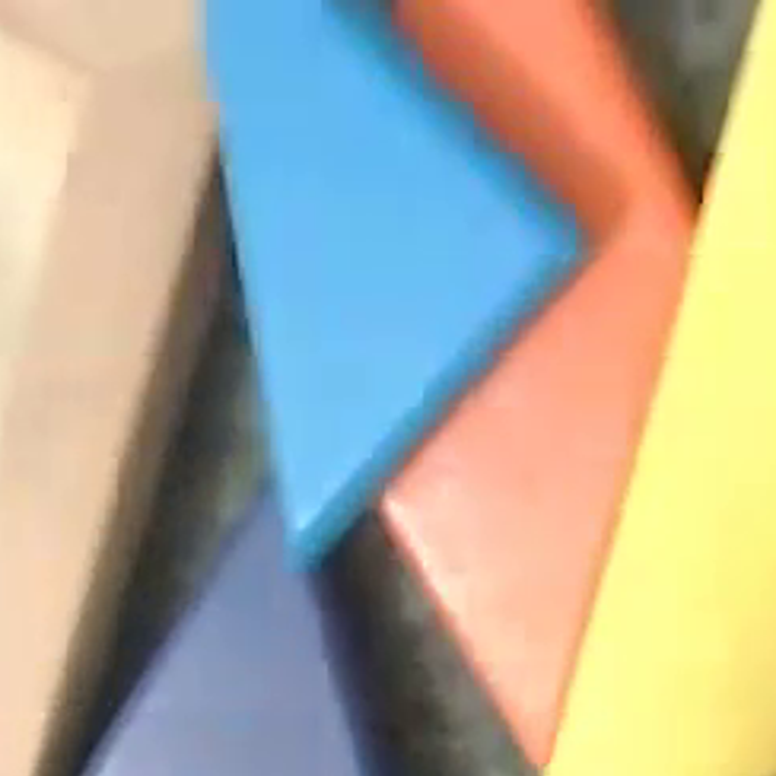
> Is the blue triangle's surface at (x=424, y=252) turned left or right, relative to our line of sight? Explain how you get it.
Normal (right, down, forward): (-0.35, 0.13, -0.93)
Result: left
